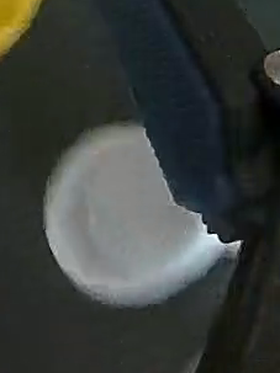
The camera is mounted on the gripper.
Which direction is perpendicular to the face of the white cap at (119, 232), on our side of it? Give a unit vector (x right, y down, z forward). (0.00, 0.34, -0.94)
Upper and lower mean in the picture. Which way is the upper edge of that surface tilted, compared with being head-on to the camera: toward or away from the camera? toward
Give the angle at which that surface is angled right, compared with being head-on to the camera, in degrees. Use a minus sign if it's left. -2
